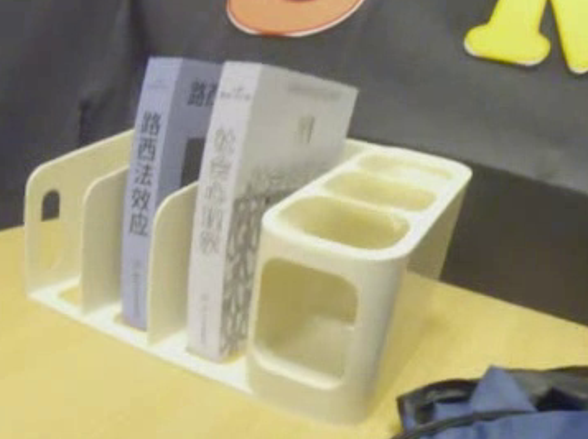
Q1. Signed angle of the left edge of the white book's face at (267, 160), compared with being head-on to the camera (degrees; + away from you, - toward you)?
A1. -59

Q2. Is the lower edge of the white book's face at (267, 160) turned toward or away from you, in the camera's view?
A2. Away from me

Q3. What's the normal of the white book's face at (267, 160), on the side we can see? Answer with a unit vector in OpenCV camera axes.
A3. [0.87, 0.22, -0.44]

